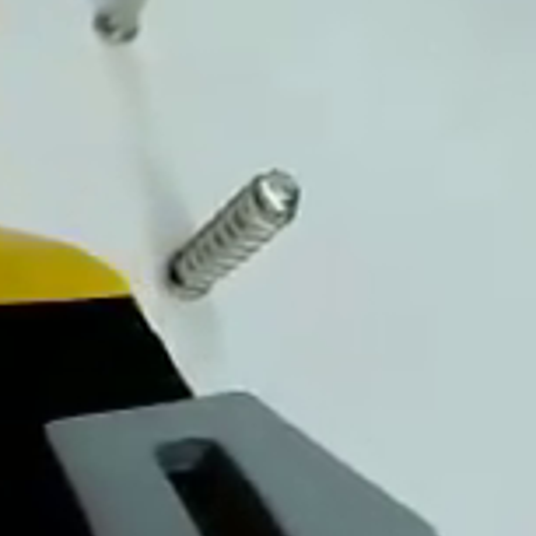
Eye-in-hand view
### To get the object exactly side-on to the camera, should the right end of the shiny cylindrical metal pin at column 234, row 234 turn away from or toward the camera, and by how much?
turn it away from the camera by 53 degrees

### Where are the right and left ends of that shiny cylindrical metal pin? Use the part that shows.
column 294, row 179 and column 172, row 287

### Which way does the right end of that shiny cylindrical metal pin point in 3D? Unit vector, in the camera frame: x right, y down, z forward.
(0.50, -0.36, -0.79)

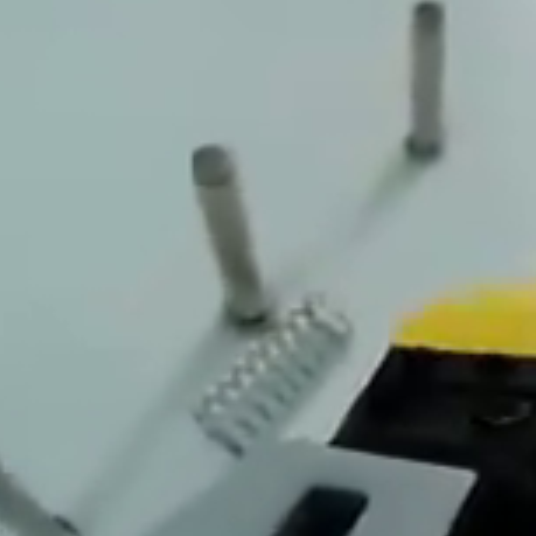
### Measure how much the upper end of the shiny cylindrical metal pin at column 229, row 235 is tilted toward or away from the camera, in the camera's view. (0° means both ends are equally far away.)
toward the camera by 46 degrees

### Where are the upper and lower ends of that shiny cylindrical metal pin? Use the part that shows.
column 209, row 144 and column 253, row 325

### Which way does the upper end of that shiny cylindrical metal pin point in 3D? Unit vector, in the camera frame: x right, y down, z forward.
(-0.12, -0.66, -0.74)

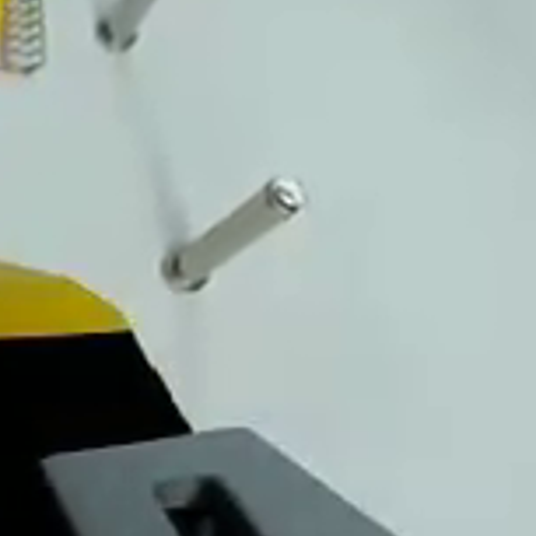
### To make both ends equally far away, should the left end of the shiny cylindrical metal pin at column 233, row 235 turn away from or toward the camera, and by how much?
turn it toward the camera by 50 degrees

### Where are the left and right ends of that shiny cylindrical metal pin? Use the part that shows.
column 166, row 281 and column 298, row 185

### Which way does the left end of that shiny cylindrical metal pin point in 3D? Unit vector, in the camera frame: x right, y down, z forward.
(-0.57, 0.33, 0.75)

